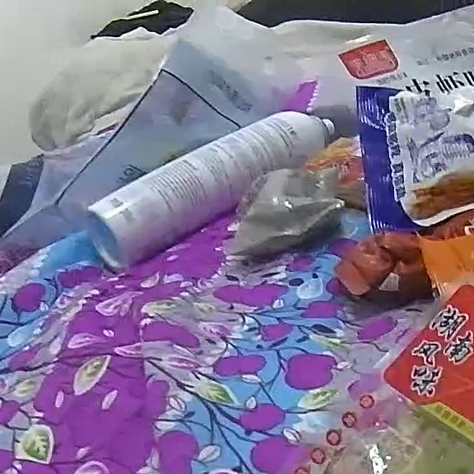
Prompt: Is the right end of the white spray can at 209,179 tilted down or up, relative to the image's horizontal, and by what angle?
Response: up by 29 degrees

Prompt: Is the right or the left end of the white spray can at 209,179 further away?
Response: right

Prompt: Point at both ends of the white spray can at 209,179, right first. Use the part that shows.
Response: 328,118 and 95,249

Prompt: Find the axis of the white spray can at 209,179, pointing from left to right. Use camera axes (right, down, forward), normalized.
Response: (0.74, -0.48, 0.47)

